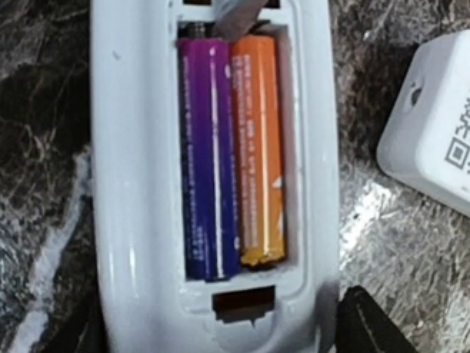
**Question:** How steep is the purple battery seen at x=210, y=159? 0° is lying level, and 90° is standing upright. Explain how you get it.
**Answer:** Ends: upper x=206, y=38; lower x=214, y=280
Axis, lower to upper (right, down, forward): (-0.03, -0.99, -0.10)
Up: (0.19, 0.08, -0.98)
Result: 1 deg.

